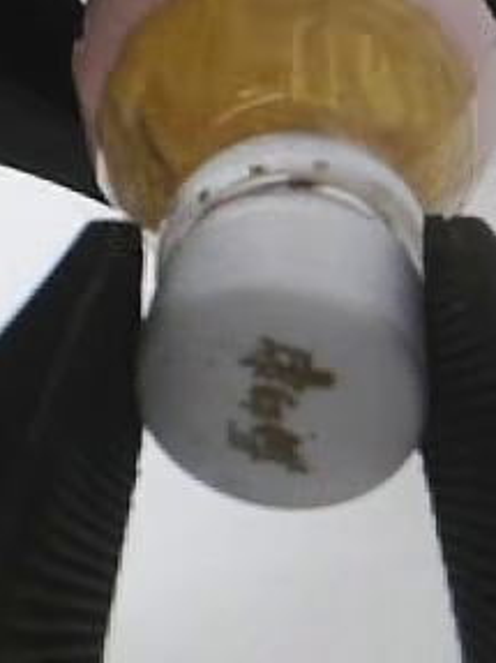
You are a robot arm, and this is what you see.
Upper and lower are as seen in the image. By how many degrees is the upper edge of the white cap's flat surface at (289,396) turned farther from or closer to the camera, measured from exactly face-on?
closer to the camera by 42 degrees
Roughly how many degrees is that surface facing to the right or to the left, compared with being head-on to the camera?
to the left by 6 degrees
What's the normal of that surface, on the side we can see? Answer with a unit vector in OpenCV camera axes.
[-0.11, 0.62, -0.77]
